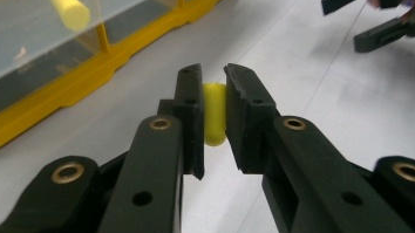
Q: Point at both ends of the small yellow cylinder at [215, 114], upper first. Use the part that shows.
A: [215, 83] and [215, 145]
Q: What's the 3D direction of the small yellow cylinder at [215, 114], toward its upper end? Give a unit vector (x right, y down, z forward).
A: (0.00, -1.00, -0.02)
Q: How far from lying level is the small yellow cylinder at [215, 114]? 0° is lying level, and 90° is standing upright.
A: 39 degrees
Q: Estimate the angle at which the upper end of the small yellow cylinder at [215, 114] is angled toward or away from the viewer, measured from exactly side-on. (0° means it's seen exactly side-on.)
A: toward by 1 degree
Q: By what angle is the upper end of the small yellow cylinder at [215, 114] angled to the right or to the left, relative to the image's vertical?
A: 0 degrees
